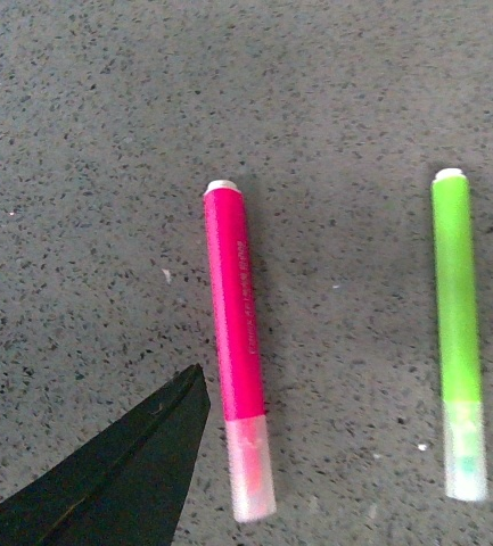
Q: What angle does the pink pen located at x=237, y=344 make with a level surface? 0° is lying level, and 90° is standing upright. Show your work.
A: Ends: upper x=220, y=181; lower x=256, y=519
Axis, lower to upper (right, down, forward): x=-0.11, y=-0.96, z=0.26
Up: x=-0.17, y=-0.24, z=-0.95
Result: 0 degrees
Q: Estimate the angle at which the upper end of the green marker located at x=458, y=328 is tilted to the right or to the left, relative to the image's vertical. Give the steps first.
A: Ends: upper x=449, y=168; lower x=466, y=500
Result: 3 degrees to the left
